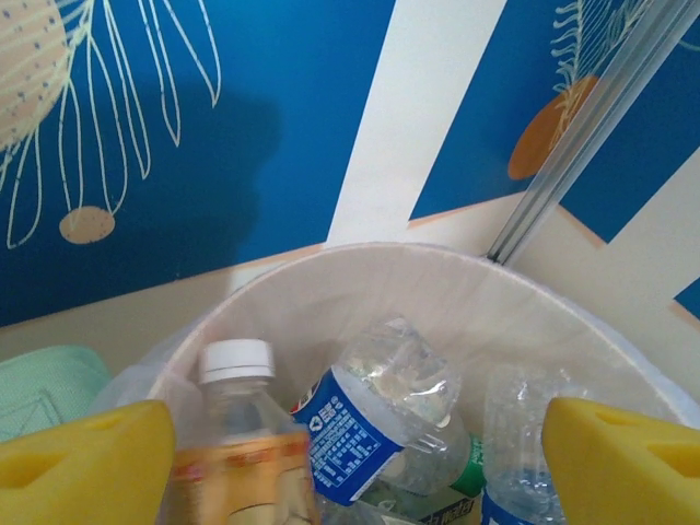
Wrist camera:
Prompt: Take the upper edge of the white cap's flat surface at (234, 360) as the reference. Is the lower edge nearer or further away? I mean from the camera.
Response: nearer

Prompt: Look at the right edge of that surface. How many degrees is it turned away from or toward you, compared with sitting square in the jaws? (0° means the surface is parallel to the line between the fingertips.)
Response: away from me by 15°

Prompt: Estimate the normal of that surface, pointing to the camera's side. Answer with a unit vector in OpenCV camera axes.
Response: (0.23, -0.43, -0.87)

